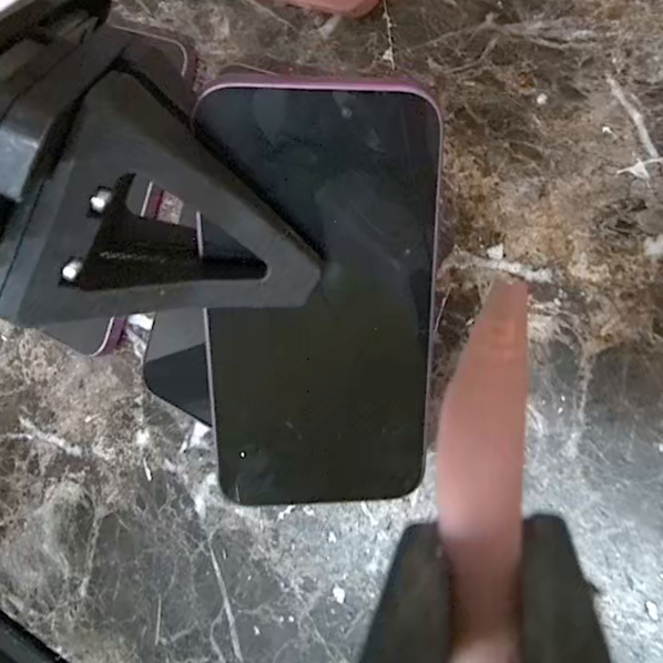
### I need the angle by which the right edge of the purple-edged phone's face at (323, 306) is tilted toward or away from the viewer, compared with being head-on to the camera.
toward the viewer by 5°

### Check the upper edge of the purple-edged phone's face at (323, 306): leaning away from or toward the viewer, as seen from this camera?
toward the viewer

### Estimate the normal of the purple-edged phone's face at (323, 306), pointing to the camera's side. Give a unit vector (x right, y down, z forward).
[-0.06, 0.55, -0.83]

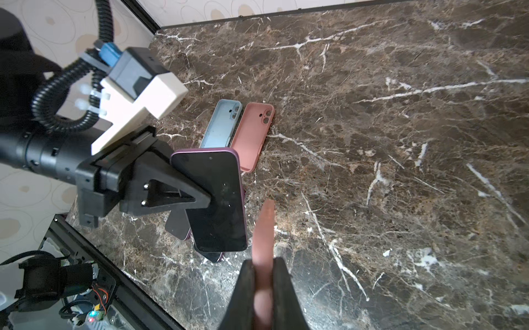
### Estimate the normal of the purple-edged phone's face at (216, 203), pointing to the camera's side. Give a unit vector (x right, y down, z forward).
[-0.01, 0.46, -0.89]

